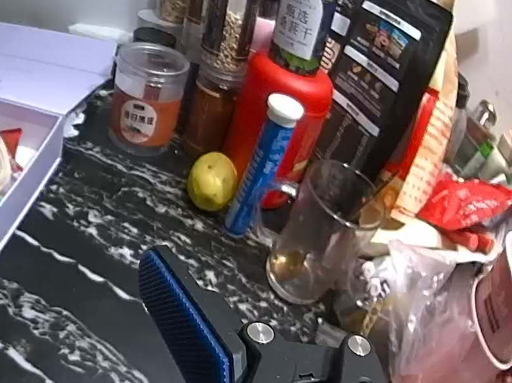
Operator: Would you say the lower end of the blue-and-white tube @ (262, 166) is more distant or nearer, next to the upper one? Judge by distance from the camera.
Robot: more distant
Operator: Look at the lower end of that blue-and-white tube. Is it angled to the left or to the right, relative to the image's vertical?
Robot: to the left
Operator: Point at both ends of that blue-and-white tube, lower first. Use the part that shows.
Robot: (230, 234) and (289, 96)
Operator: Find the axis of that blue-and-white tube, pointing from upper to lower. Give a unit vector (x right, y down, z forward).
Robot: [-0.37, 0.75, 0.55]
